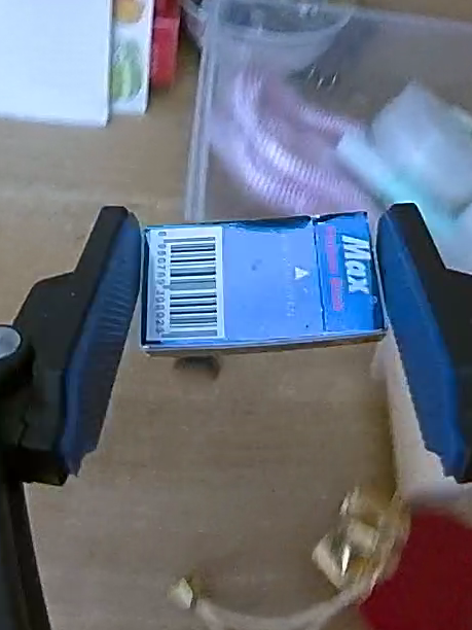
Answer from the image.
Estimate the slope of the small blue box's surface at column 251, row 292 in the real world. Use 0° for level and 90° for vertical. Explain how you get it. Normal (right, down, forward): x=-0.15, y=-0.22, z=-0.96
Up: x=0.12, y=-0.54, z=-0.84
Result: 25 deg
